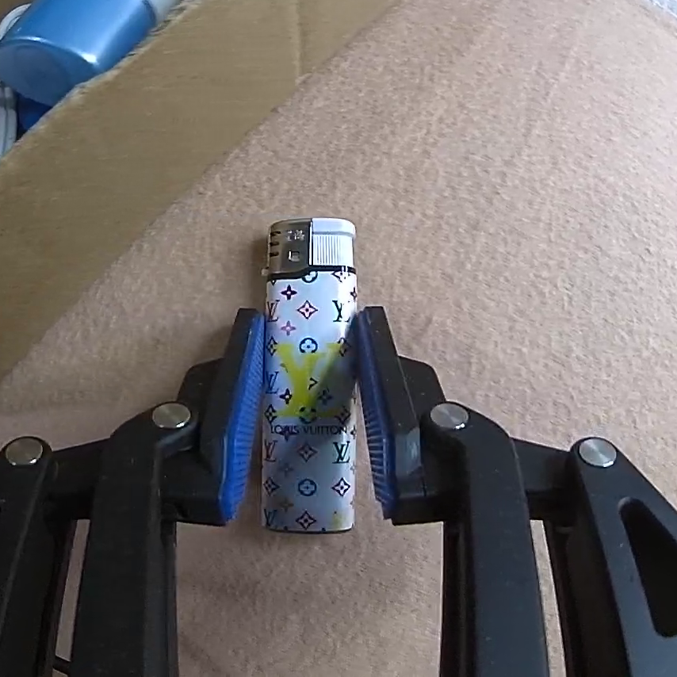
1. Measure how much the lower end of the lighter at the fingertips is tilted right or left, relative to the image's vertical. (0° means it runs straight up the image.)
right by 1°
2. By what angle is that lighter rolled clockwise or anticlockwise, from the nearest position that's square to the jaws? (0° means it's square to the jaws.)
anticlockwise by 1°
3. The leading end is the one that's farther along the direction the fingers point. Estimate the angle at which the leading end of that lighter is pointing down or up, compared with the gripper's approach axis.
up by 57°
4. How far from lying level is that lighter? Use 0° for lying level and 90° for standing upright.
5°
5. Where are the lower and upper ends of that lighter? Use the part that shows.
[312, 533] and [306, 218]
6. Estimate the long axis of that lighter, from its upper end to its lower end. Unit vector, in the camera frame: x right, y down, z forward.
[0.03, 1.00, -0.03]
